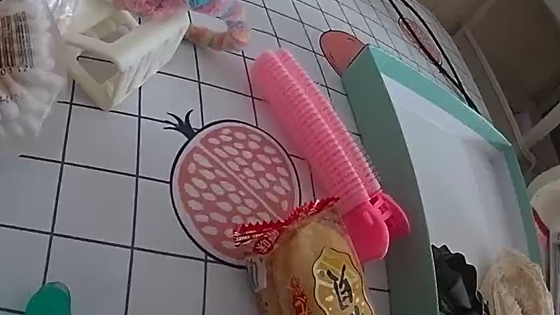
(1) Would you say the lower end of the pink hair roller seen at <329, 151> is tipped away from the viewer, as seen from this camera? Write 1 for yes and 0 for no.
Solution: 0
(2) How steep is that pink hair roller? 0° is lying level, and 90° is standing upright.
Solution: 1 deg.
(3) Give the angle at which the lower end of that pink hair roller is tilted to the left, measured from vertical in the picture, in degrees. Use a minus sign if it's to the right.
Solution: -31
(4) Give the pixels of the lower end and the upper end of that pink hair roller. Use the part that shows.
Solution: <383, 257> and <261, 53>
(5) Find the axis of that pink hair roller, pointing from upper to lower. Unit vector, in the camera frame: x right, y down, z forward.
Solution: x=0.52, y=0.83, z=-0.22
